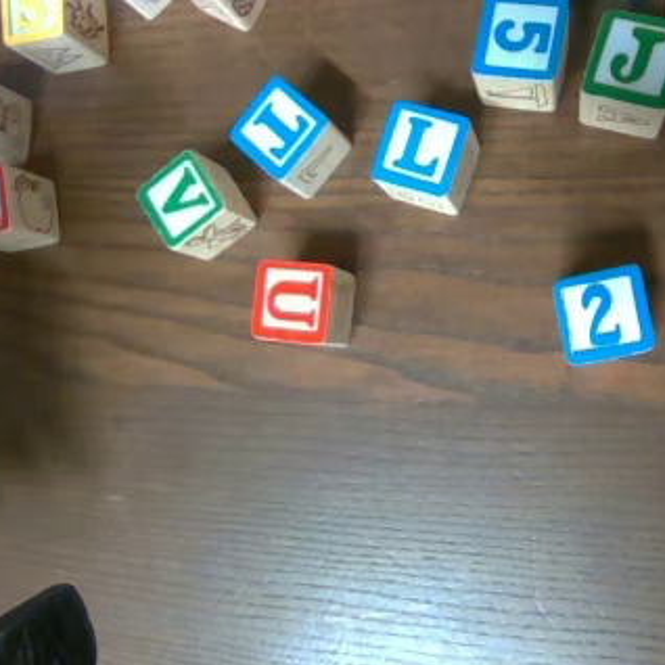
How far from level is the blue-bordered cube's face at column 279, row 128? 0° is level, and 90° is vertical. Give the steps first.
Normal (right, down, forward): [-0.33, -0.06, -0.94]
Up: [-0.33, -0.05, -0.94]
Result: 1°

